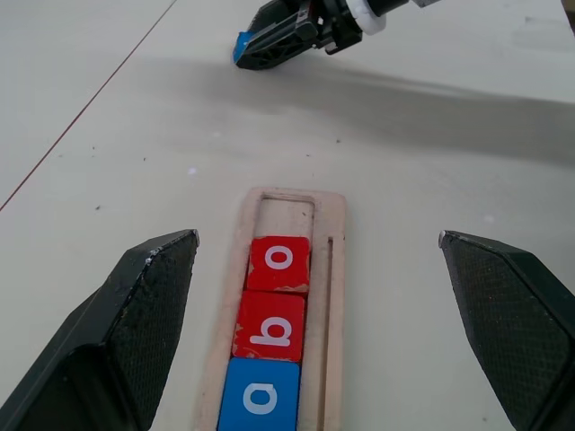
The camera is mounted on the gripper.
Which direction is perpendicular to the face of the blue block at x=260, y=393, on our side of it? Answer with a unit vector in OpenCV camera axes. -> [0.04, -0.58, -0.82]
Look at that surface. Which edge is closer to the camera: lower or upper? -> The lower edge
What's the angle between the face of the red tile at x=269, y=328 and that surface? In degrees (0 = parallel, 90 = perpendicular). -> 1°
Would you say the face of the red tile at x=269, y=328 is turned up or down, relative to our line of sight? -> Up
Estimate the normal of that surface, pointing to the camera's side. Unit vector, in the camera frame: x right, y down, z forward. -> [0.04, -0.57, -0.82]
